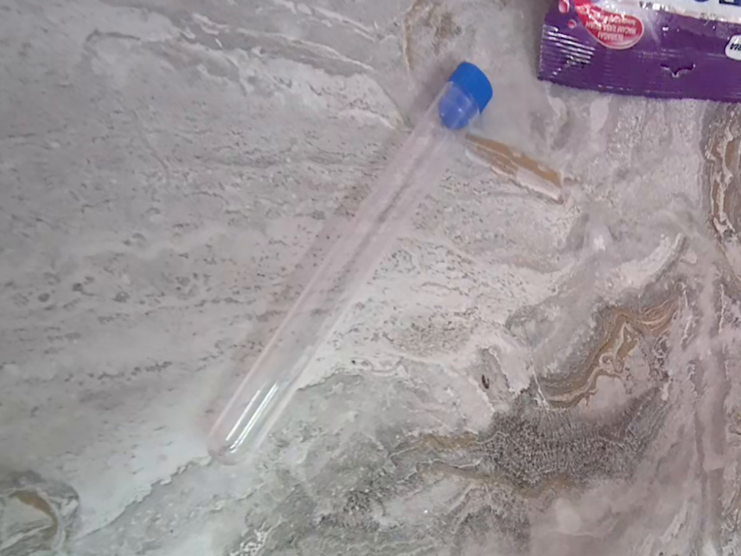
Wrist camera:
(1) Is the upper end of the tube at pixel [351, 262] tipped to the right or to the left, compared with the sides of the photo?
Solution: To the right.
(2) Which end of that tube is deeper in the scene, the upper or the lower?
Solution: The upper end.
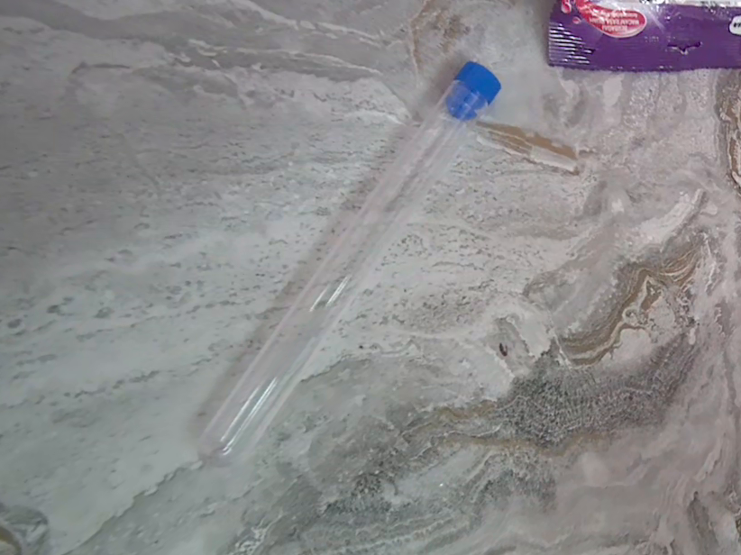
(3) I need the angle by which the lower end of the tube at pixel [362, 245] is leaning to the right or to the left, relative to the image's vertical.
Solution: 35° to the left.
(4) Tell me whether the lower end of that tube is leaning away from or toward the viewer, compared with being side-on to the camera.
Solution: Toward the viewer.
